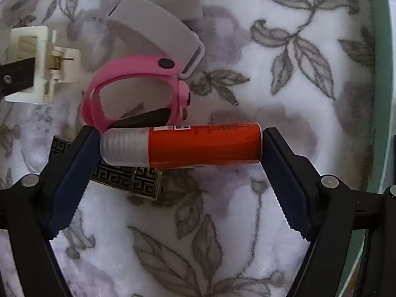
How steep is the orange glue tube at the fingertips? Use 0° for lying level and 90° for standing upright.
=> 8 deg
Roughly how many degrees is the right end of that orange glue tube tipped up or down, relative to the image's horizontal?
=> 1 deg up
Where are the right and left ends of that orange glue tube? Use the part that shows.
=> 261,143 and 100,145
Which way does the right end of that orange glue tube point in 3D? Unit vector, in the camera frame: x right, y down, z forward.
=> [1.00, -0.02, -0.06]
